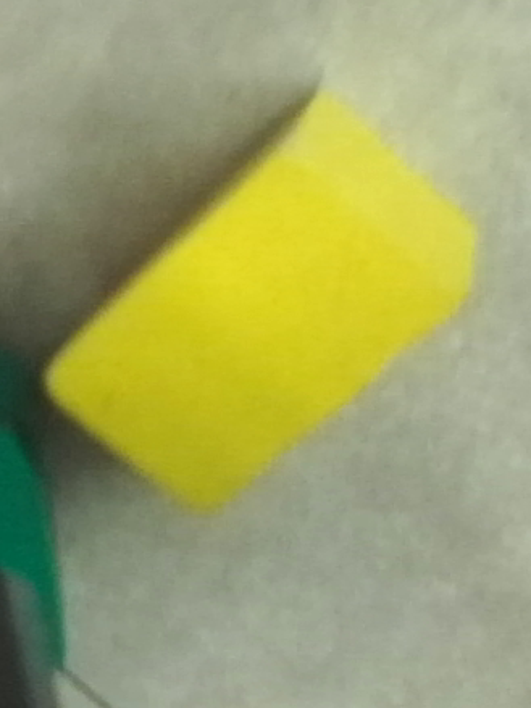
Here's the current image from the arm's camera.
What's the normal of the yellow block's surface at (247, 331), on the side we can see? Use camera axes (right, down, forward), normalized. x=0.14, y=0.40, z=-0.91
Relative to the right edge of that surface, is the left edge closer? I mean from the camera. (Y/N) Y
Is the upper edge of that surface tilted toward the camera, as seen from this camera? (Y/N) Y
